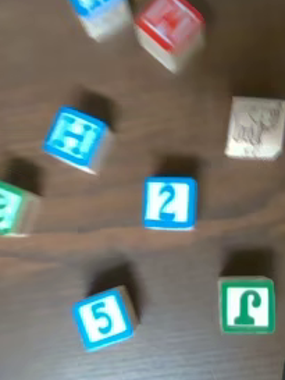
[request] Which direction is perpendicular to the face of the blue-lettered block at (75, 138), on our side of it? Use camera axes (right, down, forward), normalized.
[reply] x=-0.13, y=-0.12, z=-0.98
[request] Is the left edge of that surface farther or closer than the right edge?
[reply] farther
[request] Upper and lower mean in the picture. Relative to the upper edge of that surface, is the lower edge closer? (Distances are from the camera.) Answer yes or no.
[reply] yes
